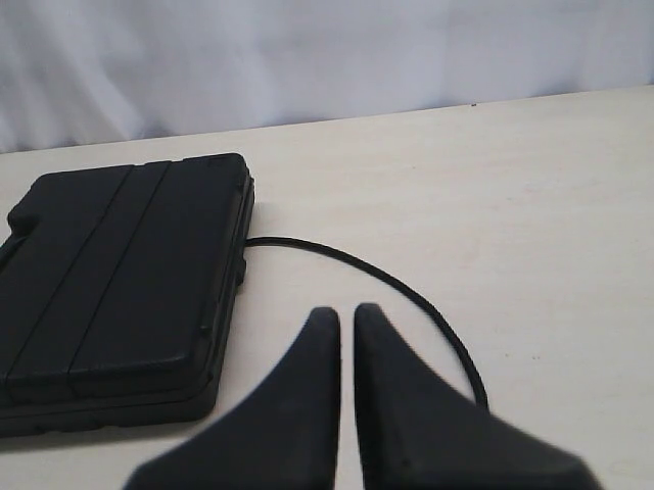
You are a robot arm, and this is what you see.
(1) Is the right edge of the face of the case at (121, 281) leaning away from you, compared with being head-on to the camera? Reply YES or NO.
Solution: NO
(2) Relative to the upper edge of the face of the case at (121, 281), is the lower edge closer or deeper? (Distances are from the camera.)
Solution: Closer.
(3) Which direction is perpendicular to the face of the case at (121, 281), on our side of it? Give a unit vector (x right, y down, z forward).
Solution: x=-0.11, y=-0.79, z=-0.60
